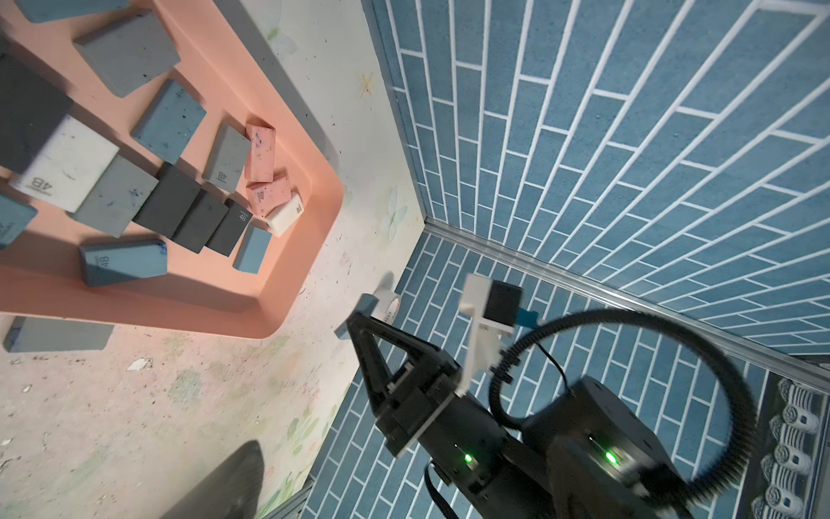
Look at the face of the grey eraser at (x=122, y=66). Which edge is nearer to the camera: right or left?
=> The left edge.
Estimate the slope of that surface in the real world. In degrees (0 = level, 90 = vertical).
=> 2°.
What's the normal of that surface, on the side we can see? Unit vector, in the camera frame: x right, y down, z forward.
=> x=0.87, y=0.39, z=-0.29
